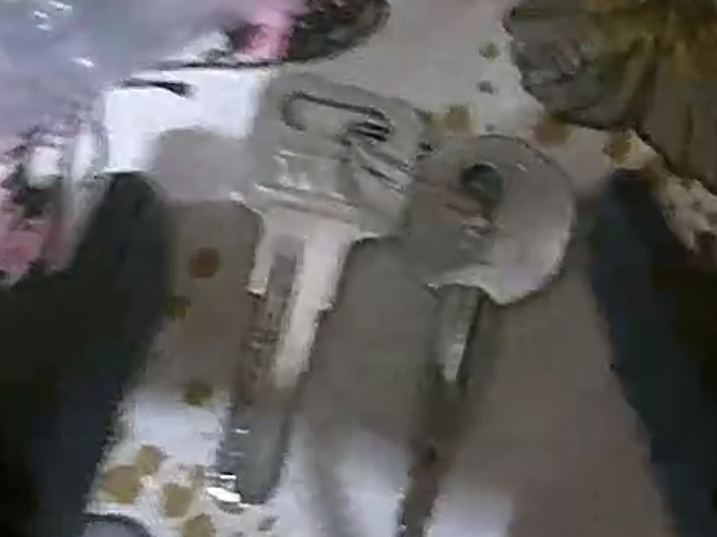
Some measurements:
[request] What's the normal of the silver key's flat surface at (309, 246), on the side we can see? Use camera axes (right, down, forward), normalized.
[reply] x=0.04, y=-0.20, z=-0.98
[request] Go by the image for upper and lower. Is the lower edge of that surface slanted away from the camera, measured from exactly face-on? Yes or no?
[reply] no
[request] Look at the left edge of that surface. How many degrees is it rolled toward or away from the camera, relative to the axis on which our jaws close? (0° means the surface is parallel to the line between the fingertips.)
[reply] 3 degrees toward
